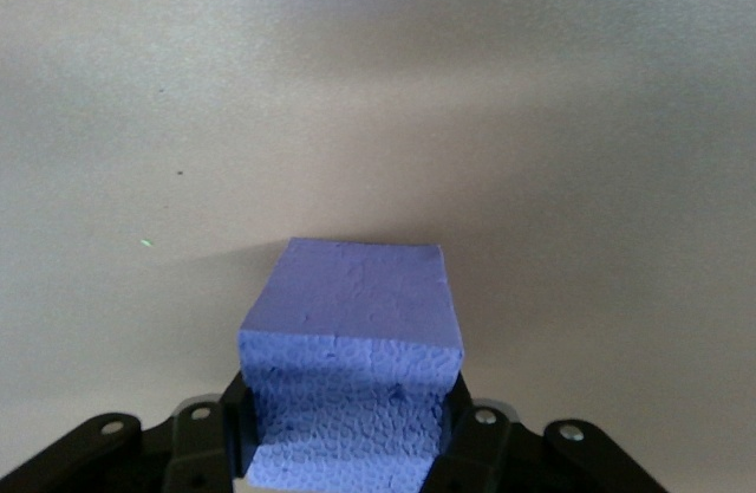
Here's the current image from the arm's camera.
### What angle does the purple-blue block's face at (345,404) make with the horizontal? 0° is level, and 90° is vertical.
2°

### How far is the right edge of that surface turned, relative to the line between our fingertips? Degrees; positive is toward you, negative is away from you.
1

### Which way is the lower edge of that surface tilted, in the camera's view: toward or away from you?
away from me

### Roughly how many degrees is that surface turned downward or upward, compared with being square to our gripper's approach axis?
downward by 14°

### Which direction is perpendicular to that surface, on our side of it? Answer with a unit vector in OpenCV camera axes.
(-0.03, 0.40, -0.92)

